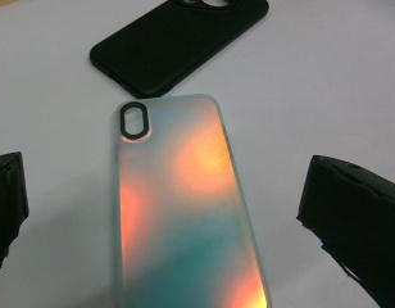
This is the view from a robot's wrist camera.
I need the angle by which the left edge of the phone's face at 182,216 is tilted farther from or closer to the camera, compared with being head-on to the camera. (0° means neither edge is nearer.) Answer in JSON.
{"direction": "closer", "degrees": 6}
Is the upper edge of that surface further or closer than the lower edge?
further
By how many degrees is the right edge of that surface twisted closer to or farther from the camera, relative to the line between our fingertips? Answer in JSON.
{"direction": "closer", "degrees": 2}
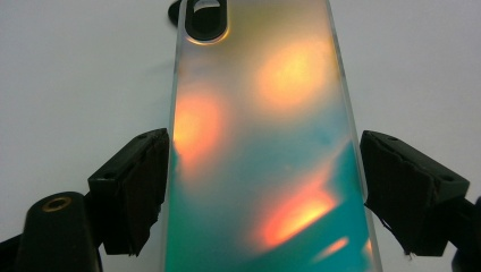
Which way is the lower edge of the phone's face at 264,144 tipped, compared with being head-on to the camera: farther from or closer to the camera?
closer
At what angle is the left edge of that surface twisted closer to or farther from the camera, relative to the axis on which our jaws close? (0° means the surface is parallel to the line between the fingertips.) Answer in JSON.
{"direction": "closer", "degrees": 1}
